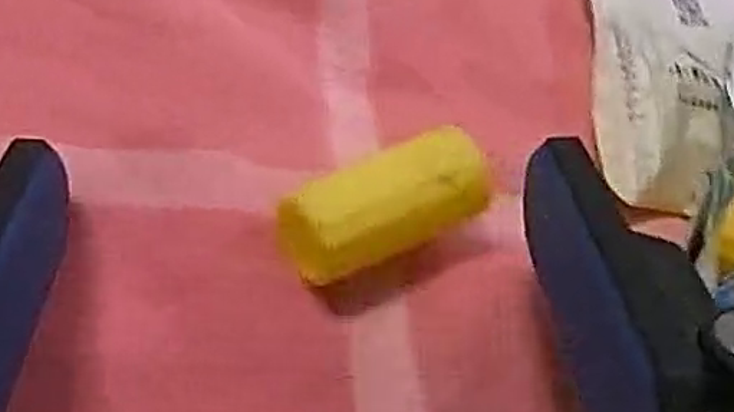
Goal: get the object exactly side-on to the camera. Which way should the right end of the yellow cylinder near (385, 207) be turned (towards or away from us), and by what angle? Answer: Turn it 24° towards us
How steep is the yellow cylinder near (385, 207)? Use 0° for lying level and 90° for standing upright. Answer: 5°
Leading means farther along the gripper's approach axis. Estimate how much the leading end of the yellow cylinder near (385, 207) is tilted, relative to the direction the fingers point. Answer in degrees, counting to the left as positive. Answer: -62
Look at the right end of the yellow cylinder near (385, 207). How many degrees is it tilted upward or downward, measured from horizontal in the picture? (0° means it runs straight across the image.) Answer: 26° up
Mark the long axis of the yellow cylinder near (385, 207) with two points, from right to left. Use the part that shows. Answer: (483, 157) and (286, 254)
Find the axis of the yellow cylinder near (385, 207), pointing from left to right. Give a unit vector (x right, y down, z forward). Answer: [0.83, -0.40, 0.38]
